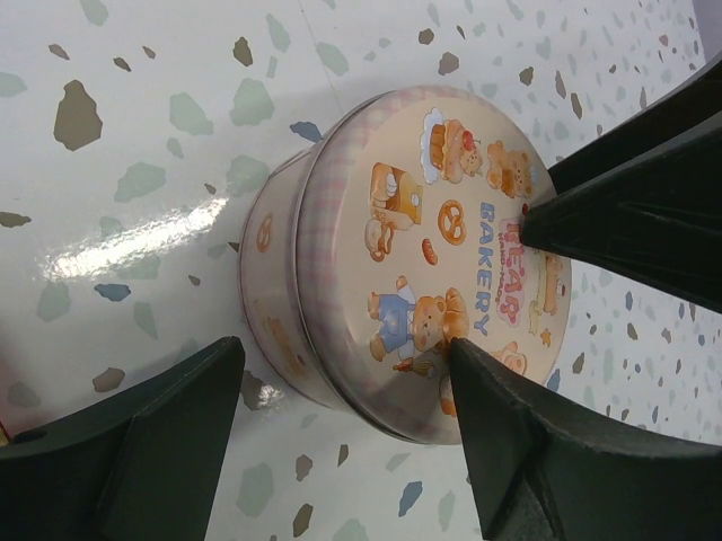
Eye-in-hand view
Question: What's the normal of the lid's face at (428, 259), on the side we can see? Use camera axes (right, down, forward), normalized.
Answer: x=0.55, y=-0.05, z=-0.84

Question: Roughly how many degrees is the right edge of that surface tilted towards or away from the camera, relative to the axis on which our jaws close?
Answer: Away by 33°

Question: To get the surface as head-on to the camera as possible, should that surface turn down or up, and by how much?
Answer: Turn it down by 5°

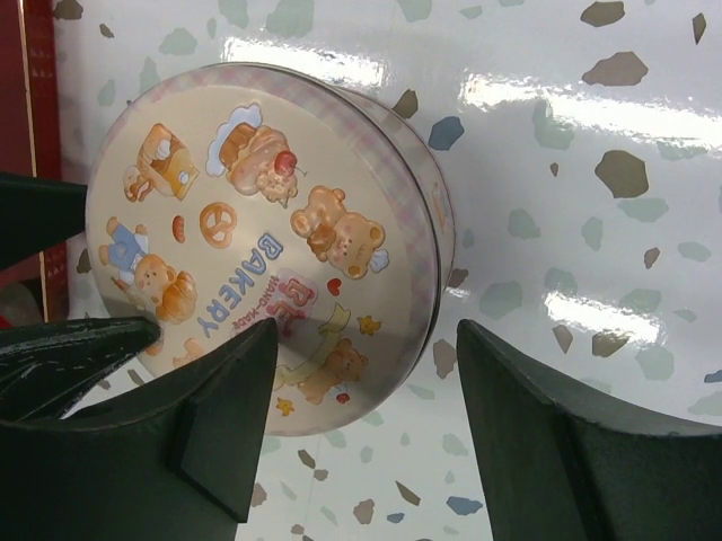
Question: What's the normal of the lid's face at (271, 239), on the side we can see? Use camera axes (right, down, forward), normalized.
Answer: x=-0.28, y=0.30, z=-0.91

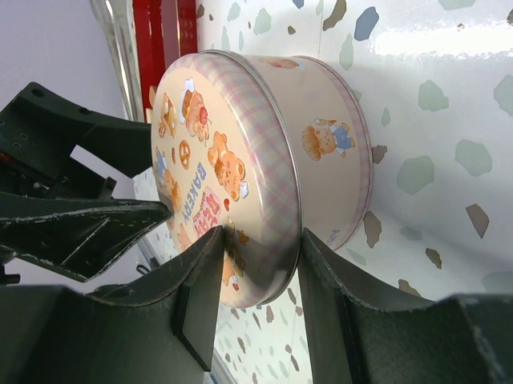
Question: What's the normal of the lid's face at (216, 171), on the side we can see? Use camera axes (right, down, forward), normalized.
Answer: x=-0.79, y=0.20, z=-0.58

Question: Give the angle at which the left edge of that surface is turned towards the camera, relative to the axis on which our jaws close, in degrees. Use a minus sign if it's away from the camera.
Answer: -51

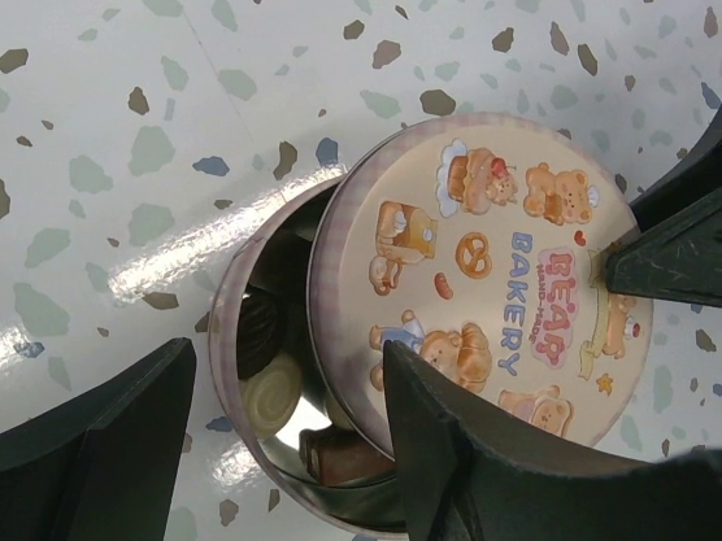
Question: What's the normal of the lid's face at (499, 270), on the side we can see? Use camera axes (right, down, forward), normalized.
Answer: x=0.29, y=-0.03, z=-0.96

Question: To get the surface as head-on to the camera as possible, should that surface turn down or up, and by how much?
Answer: Turn it down by 2°

